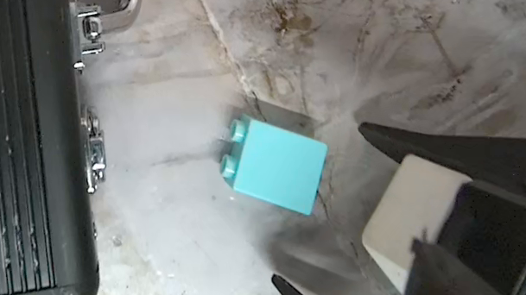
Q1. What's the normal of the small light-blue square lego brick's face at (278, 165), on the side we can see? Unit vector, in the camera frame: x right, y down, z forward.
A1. [0.28, 0.21, -0.94]

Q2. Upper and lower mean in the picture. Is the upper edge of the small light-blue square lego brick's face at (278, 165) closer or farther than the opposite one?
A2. closer

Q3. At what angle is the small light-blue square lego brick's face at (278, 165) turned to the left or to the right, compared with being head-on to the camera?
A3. 18 deg to the right

